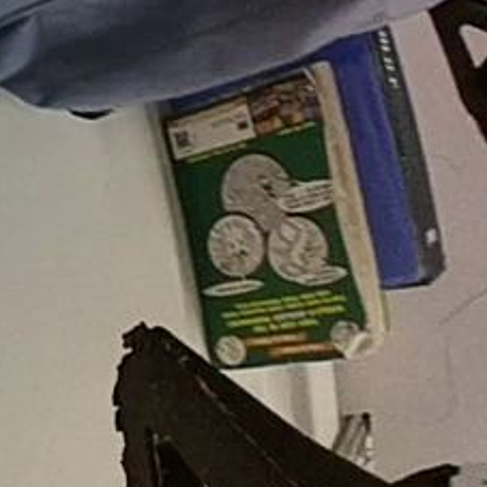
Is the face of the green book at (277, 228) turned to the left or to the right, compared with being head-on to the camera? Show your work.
Normal (right, down, forward): (-0.39, 0.23, -0.89)
Result: To the left.
